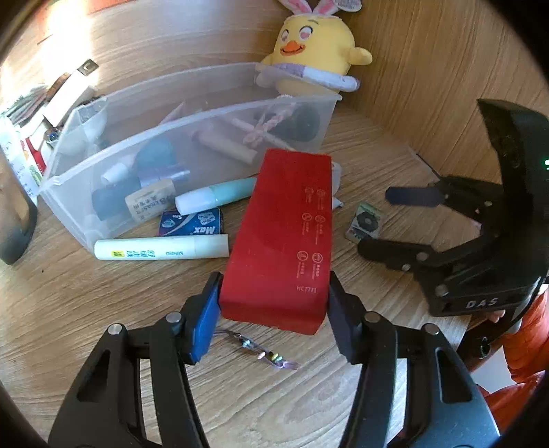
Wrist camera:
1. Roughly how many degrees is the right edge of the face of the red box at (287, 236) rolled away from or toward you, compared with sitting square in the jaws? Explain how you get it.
Normal (right, down, forward): x=0.04, y=-0.55, z=-0.84
Line between the fingertips: x=1.00, y=0.01, z=0.02
Result: 1° away from me.
